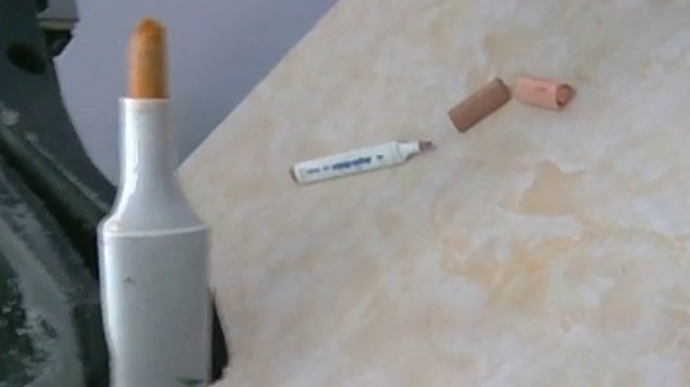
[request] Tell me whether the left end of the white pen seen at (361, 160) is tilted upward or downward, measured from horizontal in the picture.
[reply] down
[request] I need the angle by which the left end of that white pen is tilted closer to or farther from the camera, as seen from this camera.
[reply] farther by 42°
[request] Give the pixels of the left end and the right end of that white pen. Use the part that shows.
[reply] (291, 176) and (433, 144)
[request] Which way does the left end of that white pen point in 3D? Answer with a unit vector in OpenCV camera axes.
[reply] (-0.72, 0.12, 0.68)
